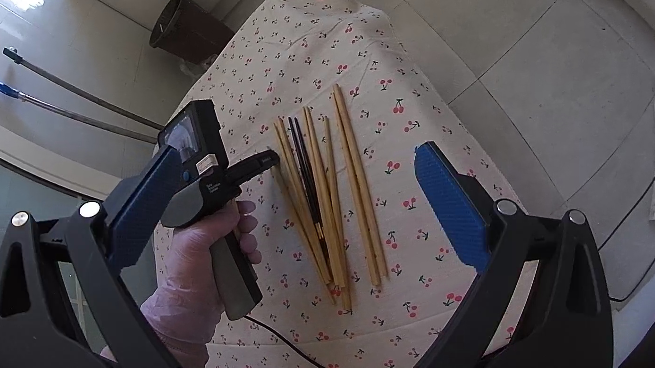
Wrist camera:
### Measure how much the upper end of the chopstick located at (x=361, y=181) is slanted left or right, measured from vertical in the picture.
14° left

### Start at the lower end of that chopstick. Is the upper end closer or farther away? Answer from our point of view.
Farther away

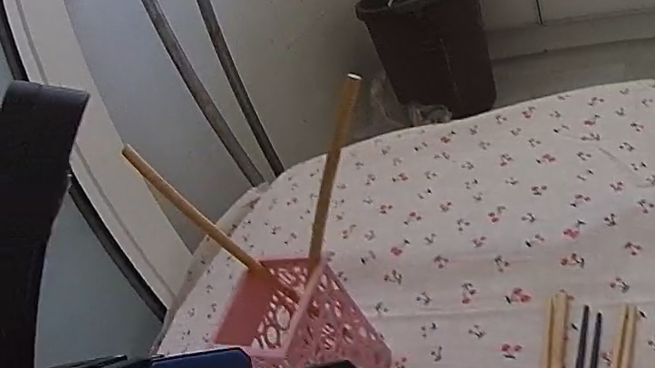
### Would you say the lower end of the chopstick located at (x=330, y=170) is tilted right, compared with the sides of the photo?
No

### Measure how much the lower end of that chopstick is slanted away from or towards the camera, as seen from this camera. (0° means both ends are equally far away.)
18° away

